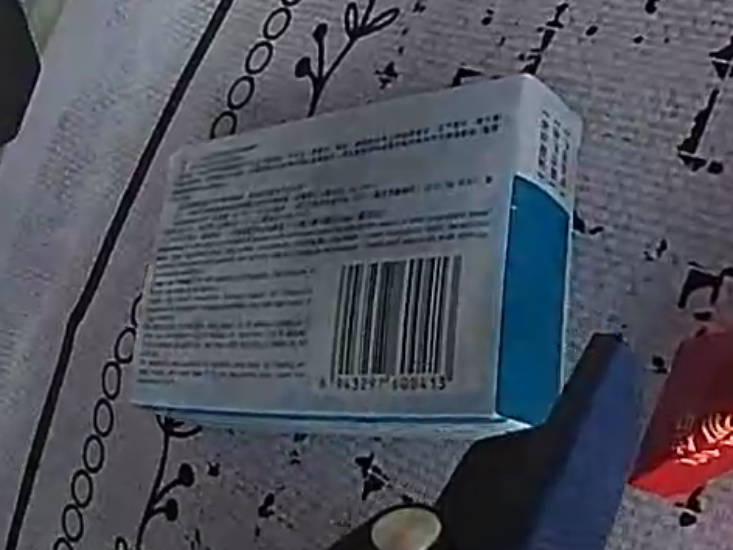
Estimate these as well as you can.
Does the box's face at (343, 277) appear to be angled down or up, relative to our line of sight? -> Up.
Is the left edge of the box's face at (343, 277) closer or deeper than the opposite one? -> Deeper.
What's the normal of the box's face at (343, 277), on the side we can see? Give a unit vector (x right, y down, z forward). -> x=-0.64, y=-0.31, z=-0.71
